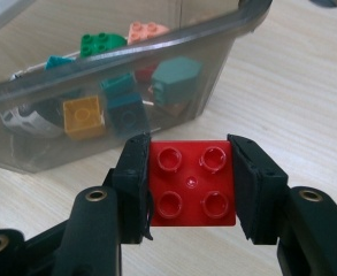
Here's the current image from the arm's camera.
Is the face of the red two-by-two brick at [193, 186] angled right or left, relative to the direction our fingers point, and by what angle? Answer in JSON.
{"direction": "right", "degrees": 1}
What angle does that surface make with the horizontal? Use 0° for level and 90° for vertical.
12 degrees
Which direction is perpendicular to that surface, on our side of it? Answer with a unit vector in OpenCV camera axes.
[0.03, -0.22, -0.98]
